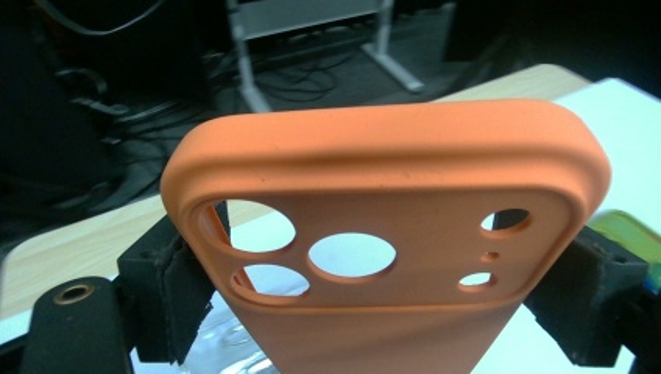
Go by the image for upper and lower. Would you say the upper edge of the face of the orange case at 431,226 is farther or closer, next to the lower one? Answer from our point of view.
closer

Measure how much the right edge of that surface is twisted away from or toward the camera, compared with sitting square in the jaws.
toward by 2°

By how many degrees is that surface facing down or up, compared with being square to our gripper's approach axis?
down by 26°

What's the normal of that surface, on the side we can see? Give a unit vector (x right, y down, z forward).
x=-0.03, y=0.68, z=-0.73

